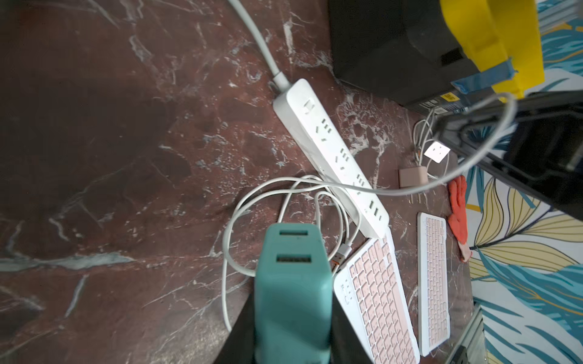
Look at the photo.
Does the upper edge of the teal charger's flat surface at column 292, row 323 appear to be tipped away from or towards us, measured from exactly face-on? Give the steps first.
Normal (right, down, forward): [0.01, 0.19, -0.98]
Result: towards
